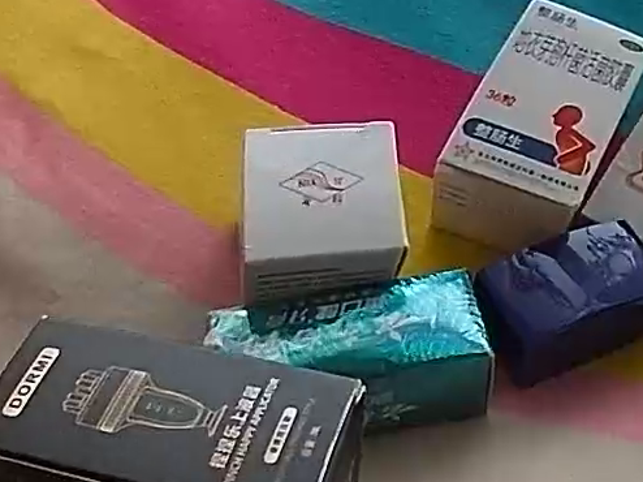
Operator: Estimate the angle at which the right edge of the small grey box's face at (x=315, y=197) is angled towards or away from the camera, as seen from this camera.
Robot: 2 degrees away
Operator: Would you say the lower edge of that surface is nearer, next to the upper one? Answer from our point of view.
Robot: Yes
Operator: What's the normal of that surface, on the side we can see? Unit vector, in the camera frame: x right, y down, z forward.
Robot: (0.03, -0.52, -0.86)
